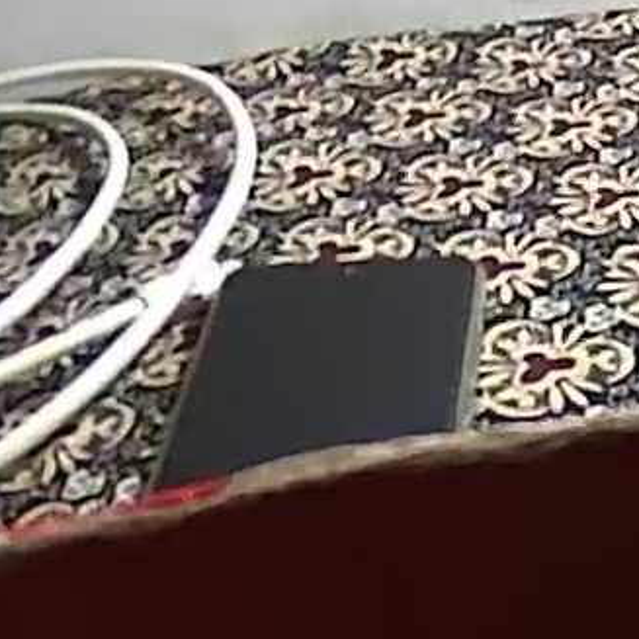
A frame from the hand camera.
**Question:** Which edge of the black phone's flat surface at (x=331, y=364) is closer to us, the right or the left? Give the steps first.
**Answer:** Normal (right, down, forward): (-0.15, -0.82, -0.55)
Result: the right edge

